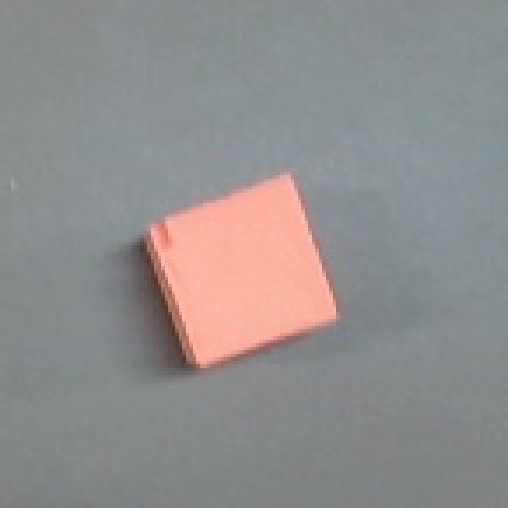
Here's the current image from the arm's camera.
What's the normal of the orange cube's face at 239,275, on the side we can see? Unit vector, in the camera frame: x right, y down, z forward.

x=0.09, y=-0.07, z=-0.99

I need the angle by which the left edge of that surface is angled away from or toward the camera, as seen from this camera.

5° toward

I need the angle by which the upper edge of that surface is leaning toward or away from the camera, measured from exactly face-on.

3° away

